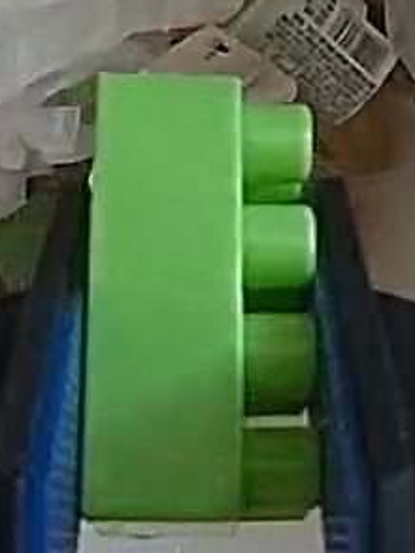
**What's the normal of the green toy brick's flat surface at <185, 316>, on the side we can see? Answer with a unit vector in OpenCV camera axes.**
(-0.03, -0.30, -0.95)

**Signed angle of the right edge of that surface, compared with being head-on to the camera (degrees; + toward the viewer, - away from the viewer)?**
3

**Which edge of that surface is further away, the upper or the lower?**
The upper edge.

